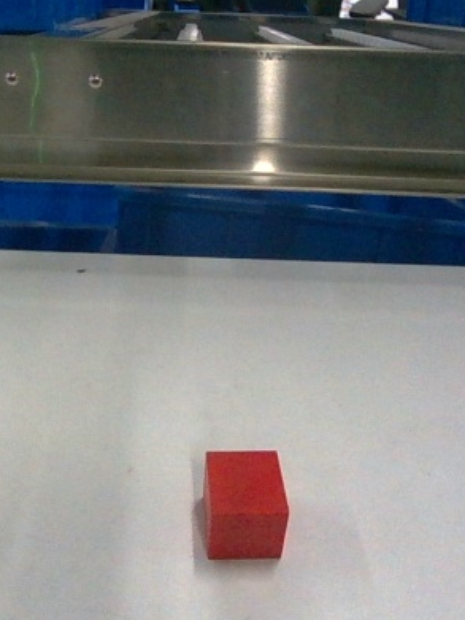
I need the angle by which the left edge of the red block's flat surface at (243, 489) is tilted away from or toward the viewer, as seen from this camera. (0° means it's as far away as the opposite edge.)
toward by 4°
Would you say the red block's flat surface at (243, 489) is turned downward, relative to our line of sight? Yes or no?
no
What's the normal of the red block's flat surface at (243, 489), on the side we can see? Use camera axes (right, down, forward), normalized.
[0.03, -0.83, -0.56]
